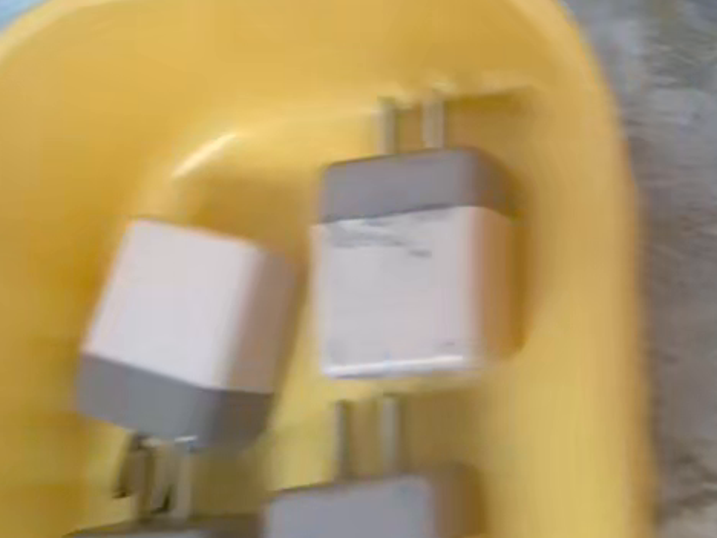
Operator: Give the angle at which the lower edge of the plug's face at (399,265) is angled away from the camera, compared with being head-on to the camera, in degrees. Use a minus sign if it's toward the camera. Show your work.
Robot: Normal (right, down, forward): x=-0.50, y=-0.08, z=-0.86
Result: -5
